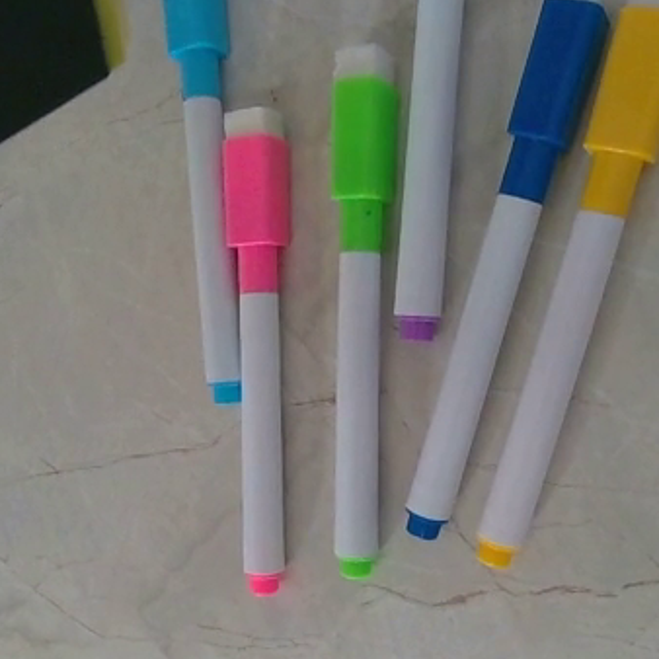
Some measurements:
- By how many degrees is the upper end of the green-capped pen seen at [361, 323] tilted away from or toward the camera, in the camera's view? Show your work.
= Ends: upper [369, 45]; lower [353, 578]
Axis, lower to upper (right, down, forward): x=0.02, y=-1.00, z=-0.09
Result: 5 deg toward
